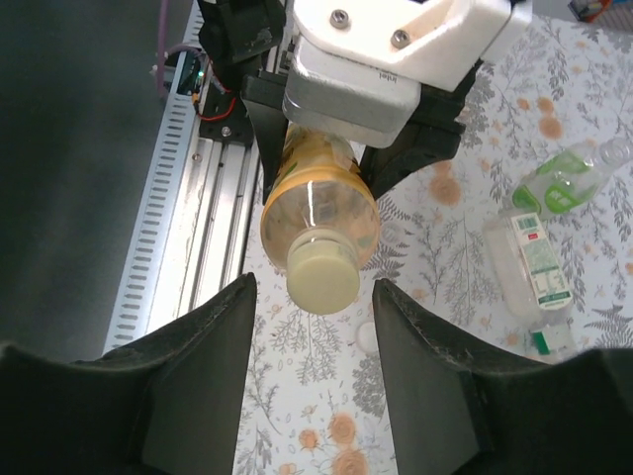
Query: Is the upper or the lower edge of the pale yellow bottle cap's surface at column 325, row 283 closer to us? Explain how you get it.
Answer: Normal (right, down, forward): (0.03, 0.42, -0.91)
Result: The upper edge.
